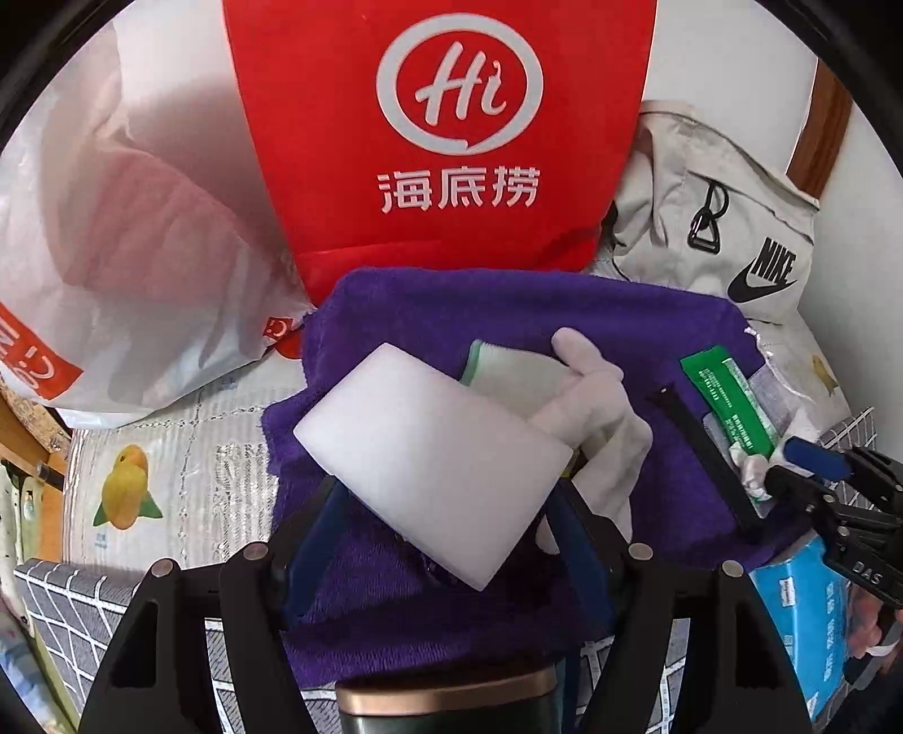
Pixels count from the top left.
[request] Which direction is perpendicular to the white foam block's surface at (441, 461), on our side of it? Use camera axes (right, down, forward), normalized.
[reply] (0.06, -0.53, -0.85)
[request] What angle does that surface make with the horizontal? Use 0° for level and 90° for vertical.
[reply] 4°
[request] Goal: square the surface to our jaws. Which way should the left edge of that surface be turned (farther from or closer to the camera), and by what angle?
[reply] turn it 2° farther from the camera
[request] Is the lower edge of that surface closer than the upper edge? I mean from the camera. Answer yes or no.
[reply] yes
